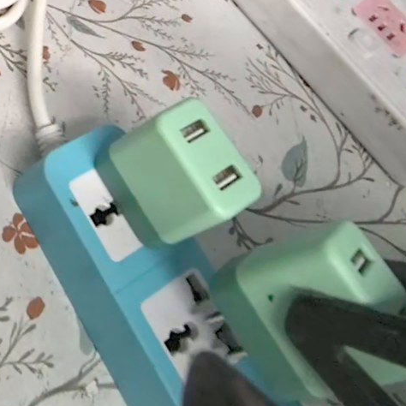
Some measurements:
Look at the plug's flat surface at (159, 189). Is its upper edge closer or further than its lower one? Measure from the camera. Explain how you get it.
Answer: Normal (right, down, forward): (-0.59, 0.44, -0.68)
Result: Closer.
